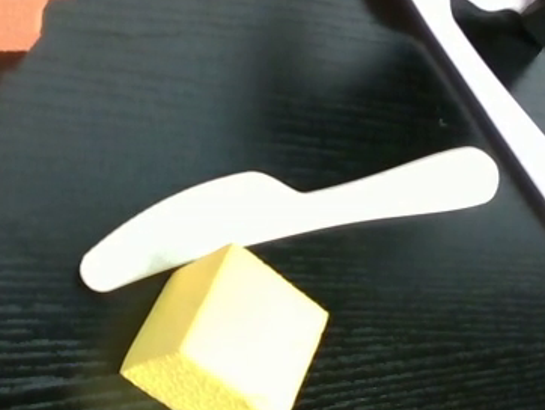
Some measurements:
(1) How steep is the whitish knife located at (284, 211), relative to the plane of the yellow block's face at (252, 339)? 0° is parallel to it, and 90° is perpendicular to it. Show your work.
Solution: Ends: right (498, 174); left (74, 247)
Axis, left to right (right, down, forward): x=0.77, y=-0.13, z=0.63
Other normal: x=0.56, y=-0.33, z=-0.76
Result: 0°.
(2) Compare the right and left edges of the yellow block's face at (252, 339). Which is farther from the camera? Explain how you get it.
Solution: Normal (right, down, forward): x=0.56, y=-0.33, z=-0.76
Result: The right edge.
